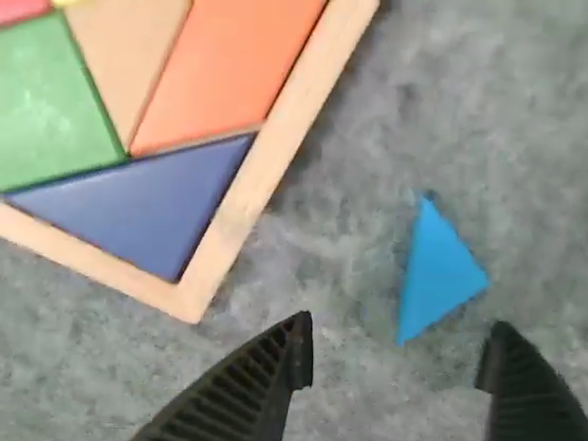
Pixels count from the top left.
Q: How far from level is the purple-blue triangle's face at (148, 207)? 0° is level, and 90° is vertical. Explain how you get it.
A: Normal (right, down, forward): [-0.05, 0.32, -0.95]
Up: [-0.05, 0.32, -0.95]
Result: 0°
